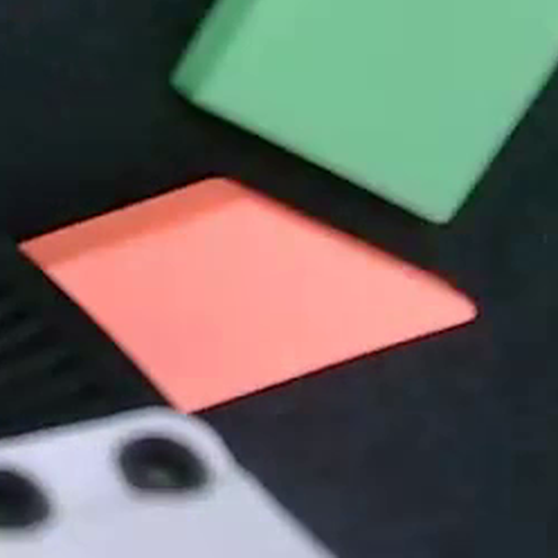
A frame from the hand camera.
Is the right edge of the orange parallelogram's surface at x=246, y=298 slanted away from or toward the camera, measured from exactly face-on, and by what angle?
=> Away from the camera by 26 degrees
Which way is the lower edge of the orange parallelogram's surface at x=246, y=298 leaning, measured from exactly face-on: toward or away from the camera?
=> Away from the camera
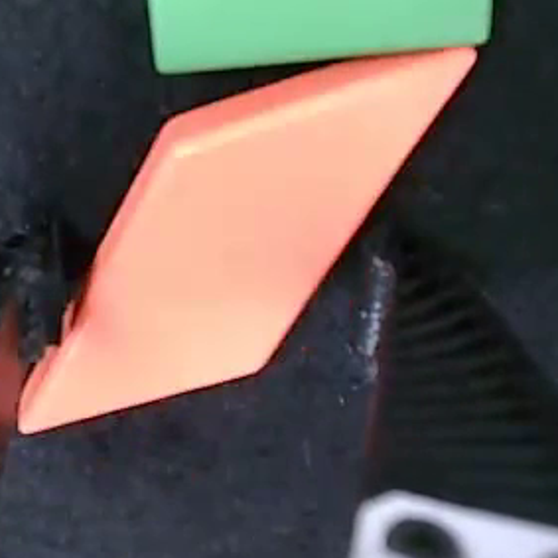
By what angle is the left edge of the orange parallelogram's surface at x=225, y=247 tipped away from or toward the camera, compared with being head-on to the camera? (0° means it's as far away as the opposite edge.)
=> Toward the camera by 8 degrees
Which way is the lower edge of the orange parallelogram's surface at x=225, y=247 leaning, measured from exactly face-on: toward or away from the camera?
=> Away from the camera
